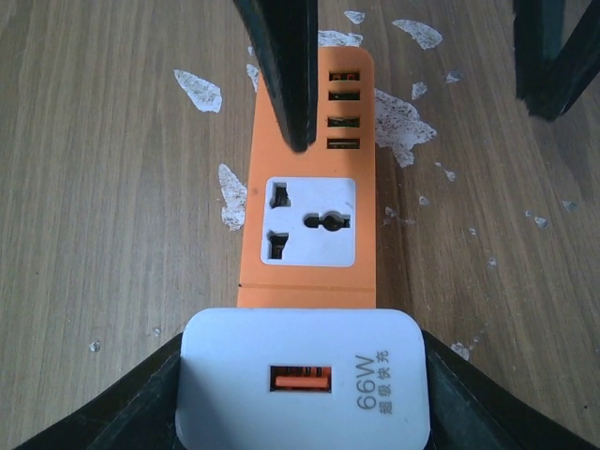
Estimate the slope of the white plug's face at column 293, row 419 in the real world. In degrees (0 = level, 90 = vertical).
3 degrees.

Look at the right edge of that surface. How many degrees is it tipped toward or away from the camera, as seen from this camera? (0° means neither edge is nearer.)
Toward the camera by 4 degrees.

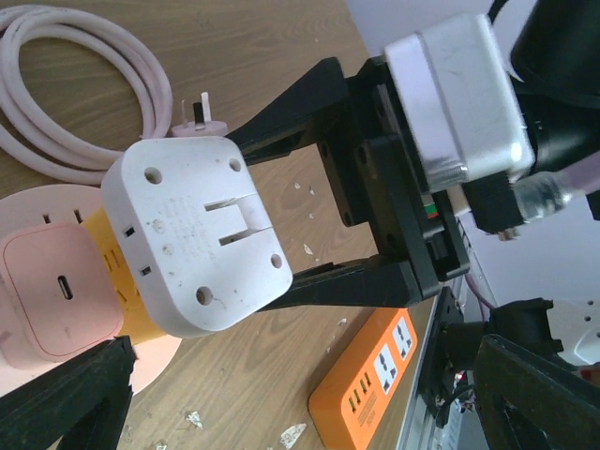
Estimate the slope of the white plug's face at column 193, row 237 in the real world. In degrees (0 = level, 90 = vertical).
5 degrees.

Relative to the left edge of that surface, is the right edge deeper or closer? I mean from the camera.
Deeper.

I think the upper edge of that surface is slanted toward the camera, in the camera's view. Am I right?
Nope.

